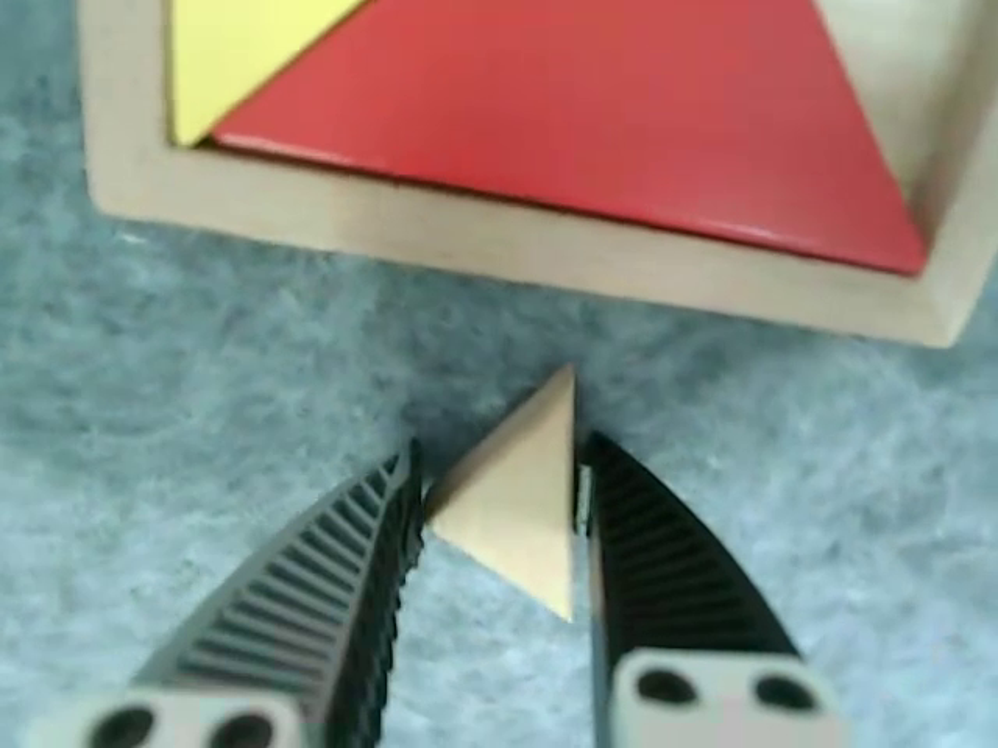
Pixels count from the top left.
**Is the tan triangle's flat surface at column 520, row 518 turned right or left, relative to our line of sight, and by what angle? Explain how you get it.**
Normal (right, down, forward): x=-0.11, y=0.34, z=-0.93
Result: 6 degrees left

